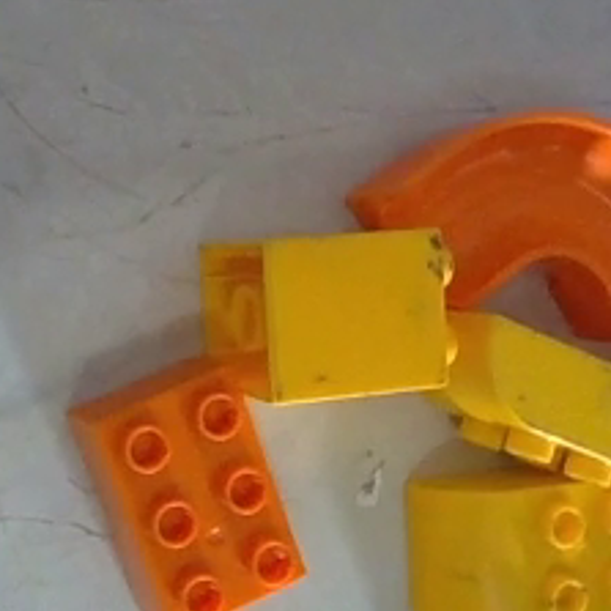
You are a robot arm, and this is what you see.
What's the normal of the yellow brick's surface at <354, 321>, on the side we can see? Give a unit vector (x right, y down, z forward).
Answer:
x=0.46, y=0.01, z=-0.89
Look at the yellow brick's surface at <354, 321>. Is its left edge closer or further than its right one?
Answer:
Closer
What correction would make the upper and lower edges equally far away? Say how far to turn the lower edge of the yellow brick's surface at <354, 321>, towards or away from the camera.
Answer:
Turn it towards the camera by 2 deg
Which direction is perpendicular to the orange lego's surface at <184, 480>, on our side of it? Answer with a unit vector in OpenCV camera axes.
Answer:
x=0.46, y=0.02, z=-0.89
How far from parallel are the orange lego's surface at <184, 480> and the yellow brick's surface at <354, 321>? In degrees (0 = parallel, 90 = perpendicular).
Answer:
1 deg
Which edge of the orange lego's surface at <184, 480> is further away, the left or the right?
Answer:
Right
